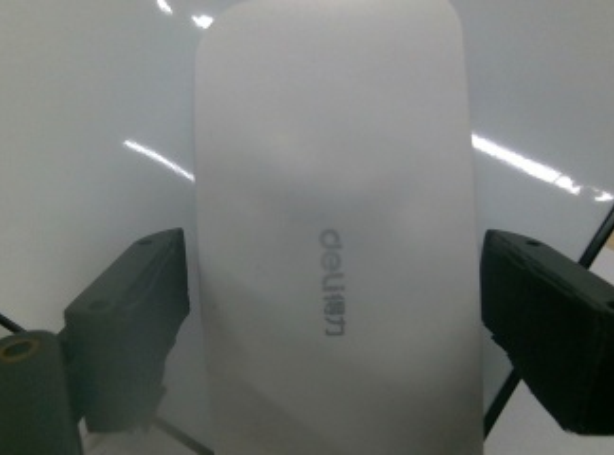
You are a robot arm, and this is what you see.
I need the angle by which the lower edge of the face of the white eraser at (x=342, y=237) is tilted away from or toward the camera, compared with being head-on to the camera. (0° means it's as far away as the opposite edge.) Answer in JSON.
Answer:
{"direction": "toward", "degrees": 3}
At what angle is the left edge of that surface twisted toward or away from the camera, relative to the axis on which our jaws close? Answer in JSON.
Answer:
{"direction": "away", "degrees": 4}
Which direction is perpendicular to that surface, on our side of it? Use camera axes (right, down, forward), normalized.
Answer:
x=-0.04, y=-0.08, z=-1.00
